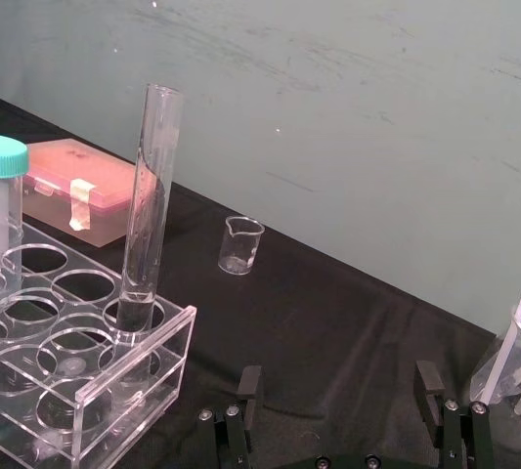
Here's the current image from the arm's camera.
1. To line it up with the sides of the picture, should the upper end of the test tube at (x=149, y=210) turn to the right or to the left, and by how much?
Turn it 7 degrees left
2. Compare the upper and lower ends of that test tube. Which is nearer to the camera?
Upper
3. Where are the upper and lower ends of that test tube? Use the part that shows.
(x=165, y=86) and (x=134, y=331)
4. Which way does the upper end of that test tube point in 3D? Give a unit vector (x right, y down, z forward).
[0.19, -0.94, -0.29]
